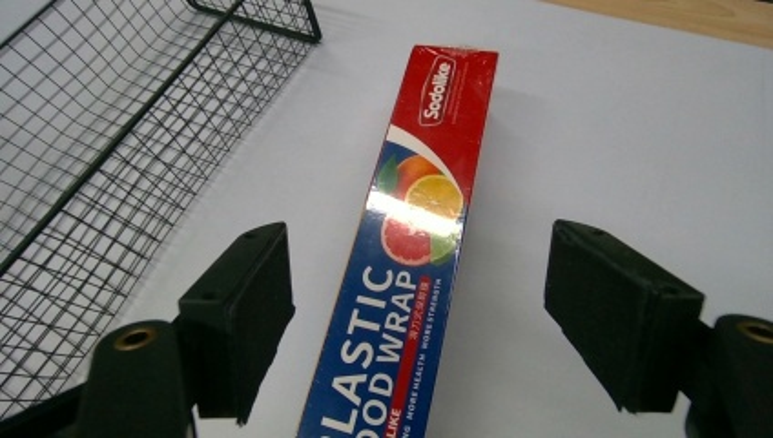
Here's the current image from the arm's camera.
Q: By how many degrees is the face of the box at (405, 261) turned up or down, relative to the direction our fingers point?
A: Up by 42 deg
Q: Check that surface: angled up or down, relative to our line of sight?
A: Up
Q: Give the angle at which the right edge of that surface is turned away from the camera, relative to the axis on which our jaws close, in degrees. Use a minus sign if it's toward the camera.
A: -7
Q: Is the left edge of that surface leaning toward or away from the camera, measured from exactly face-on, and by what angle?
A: Away from the camera by 4 deg
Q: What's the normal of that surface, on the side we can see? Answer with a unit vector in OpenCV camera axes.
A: (-0.11, -0.42, -0.90)
